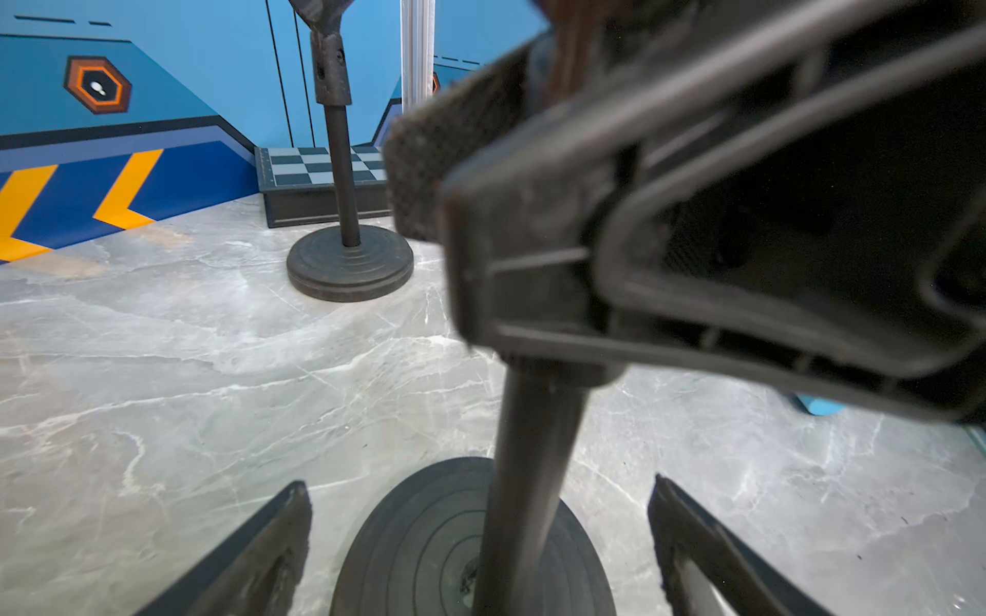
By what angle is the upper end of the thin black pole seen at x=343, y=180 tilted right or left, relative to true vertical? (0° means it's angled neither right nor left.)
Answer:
left by 1 degree
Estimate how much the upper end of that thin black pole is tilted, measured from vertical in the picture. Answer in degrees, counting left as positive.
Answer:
7
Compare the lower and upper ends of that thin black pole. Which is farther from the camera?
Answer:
the lower end
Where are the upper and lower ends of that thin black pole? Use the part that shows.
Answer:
x=334, y=105 and x=351, y=246
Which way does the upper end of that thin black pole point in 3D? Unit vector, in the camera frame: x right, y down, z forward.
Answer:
[0.11, -0.82, -0.56]
